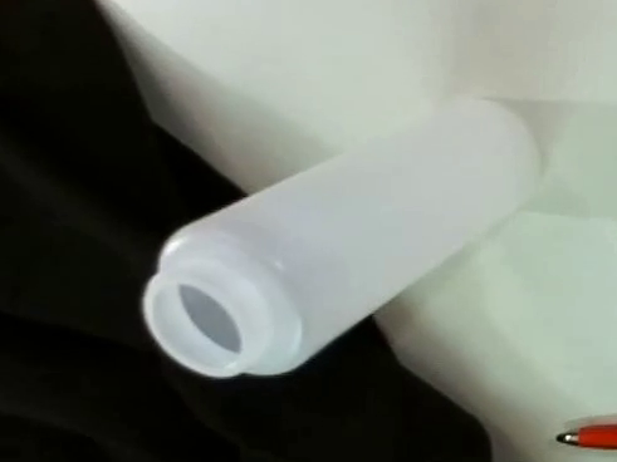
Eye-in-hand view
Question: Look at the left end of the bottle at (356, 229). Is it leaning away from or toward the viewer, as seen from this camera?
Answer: toward

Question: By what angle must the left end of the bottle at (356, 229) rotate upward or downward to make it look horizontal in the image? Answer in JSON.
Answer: {"turn": "up", "degrees": 31}

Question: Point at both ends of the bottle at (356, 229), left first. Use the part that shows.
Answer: (162, 348) and (525, 125)

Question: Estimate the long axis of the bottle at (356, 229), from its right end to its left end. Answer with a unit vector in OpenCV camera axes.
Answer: x=-0.63, y=0.42, z=-0.65

